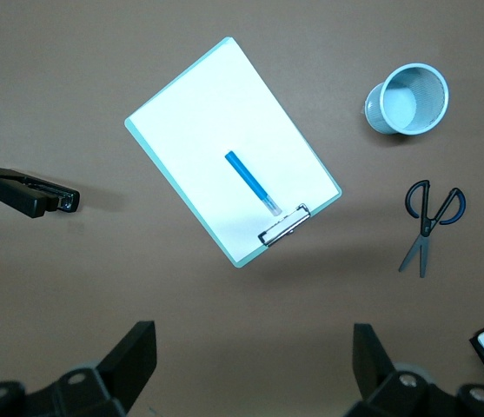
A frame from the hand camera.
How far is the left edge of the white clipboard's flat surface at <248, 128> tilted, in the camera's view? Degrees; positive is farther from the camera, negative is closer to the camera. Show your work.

Normal (right, down, forward): (-0.15, 0.15, -0.98)
Result: 8

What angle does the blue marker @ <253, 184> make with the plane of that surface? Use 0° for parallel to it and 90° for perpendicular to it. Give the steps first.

Ends: upper <227, 153>; lower <278, 214>
Axis, lower to upper (right, down, forward): (-0.64, -0.76, -0.08)
Other normal: (-0.15, 0.15, -0.98)
Result: 4°.

